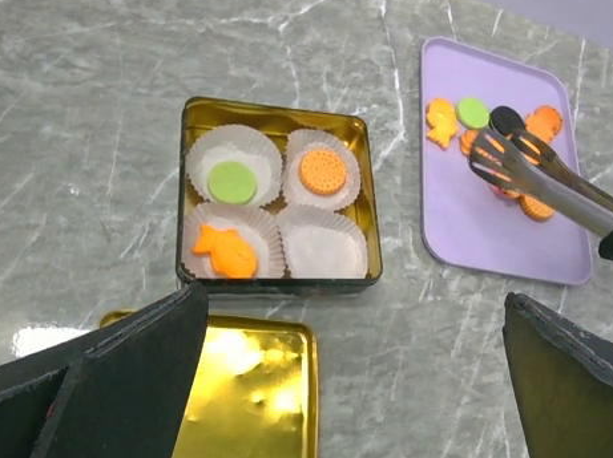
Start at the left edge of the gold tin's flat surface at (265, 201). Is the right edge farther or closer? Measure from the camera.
farther
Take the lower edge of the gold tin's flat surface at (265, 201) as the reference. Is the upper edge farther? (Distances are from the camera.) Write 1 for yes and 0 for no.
1
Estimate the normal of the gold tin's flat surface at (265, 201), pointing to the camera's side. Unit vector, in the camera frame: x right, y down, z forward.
[0.25, -0.38, -0.89]
